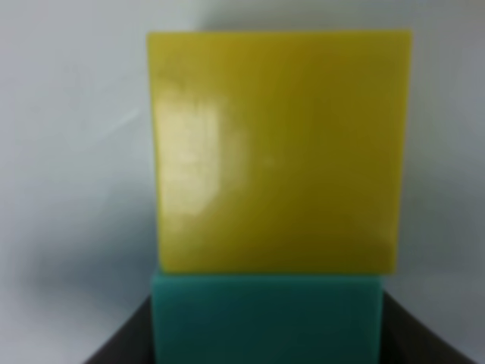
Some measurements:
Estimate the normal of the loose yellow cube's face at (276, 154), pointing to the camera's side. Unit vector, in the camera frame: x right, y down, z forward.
x=-0.06, y=0.21, z=-0.97
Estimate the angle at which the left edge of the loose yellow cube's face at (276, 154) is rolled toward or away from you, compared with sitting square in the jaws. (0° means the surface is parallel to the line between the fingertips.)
Away from me by 5°.
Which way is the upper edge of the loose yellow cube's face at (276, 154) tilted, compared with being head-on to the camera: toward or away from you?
Toward me.
